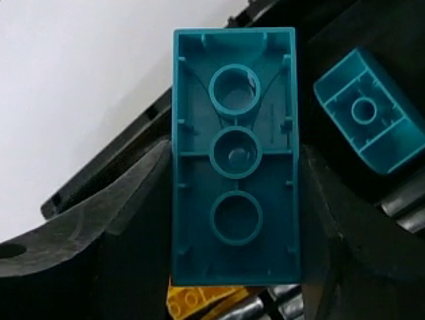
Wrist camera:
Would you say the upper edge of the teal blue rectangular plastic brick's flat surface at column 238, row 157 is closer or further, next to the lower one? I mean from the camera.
further
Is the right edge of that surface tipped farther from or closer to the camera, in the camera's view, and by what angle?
closer by 2 deg
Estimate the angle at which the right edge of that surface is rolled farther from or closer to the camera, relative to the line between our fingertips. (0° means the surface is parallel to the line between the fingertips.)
farther by 1 deg
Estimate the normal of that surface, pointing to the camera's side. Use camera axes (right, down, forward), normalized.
[-0.08, -0.14, -0.99]
